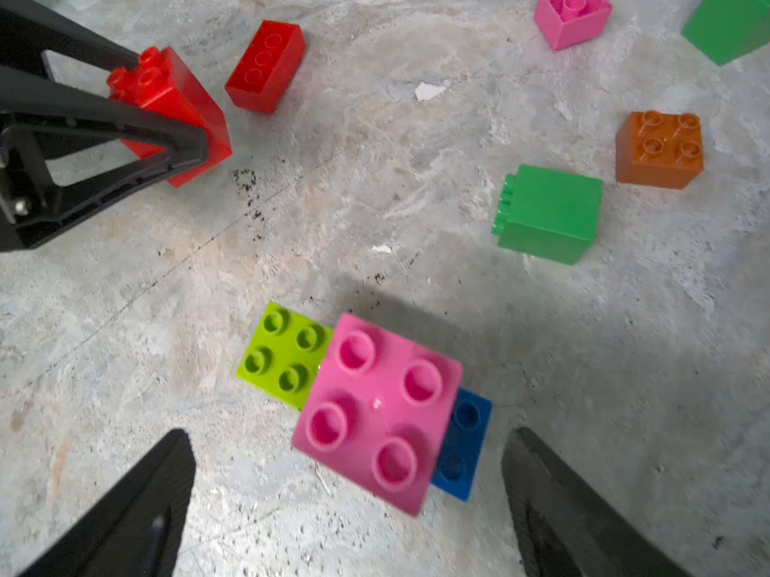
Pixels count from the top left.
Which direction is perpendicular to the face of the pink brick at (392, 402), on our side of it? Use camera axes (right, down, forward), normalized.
(-0.07, -0.13, -0.99)

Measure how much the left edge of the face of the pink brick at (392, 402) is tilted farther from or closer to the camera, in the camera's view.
farther by 4 degrees

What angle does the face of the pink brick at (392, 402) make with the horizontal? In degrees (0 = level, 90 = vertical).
9 degrees

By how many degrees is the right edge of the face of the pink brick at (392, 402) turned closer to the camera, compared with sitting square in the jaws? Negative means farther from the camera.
11

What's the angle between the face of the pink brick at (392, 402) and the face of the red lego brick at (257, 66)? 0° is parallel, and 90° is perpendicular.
8 degrees

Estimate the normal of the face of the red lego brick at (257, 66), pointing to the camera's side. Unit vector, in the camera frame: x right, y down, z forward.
(0.00, -0.24, -0.97)

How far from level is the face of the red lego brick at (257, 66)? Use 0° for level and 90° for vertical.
4 degrees

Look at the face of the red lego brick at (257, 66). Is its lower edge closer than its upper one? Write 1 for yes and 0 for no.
1

